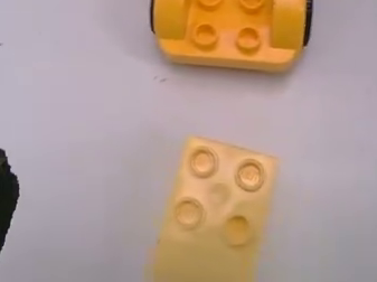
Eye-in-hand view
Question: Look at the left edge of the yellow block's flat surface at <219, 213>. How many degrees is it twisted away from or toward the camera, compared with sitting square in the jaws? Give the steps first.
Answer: Normal (right, down, forward): (-0.14, -0.14, -0.98)
Line between the fingertips: (1.00, 0.00, -0.08)
Result: 4° away.

